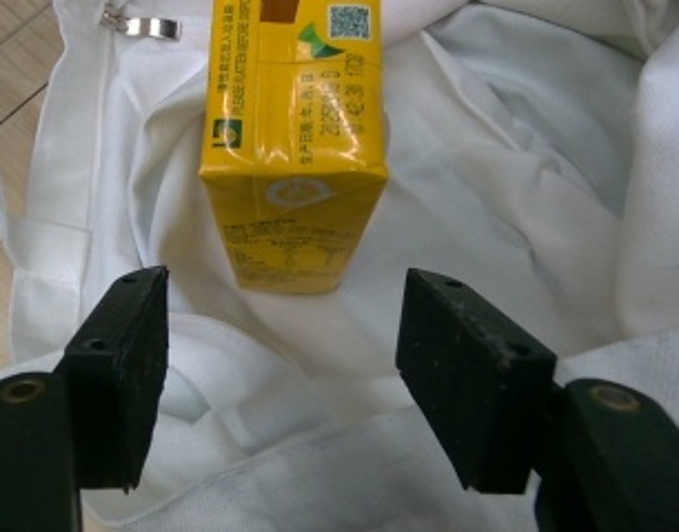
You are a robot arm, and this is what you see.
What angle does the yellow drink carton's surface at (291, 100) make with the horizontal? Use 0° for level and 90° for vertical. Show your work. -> Normal (right, down, forward): (0.10, -0.25, -0.96)
Up: (0.10, -0.28, -0.96)
Result: 2 deg.
